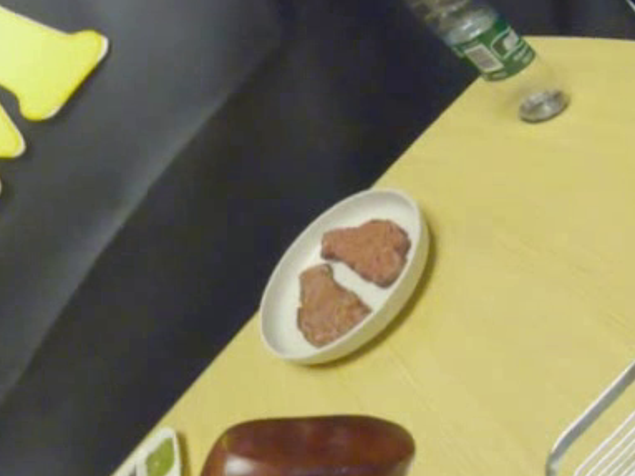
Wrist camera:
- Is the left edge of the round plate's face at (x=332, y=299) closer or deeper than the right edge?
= deeper
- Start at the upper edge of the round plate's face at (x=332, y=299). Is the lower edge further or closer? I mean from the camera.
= closer
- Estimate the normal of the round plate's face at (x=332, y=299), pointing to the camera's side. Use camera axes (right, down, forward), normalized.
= (-0.72, -0.51, -0.47)
